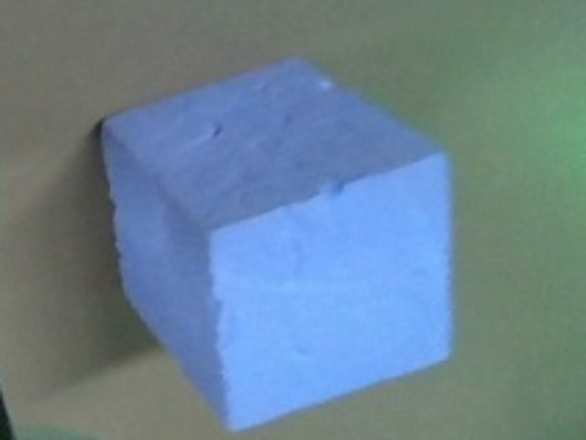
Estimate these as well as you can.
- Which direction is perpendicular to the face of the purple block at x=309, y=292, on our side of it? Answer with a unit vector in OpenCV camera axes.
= (0.52, 0.46, -0.72)
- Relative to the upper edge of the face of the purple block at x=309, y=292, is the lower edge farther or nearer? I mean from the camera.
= farther
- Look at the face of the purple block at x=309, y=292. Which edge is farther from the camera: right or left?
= the right edge
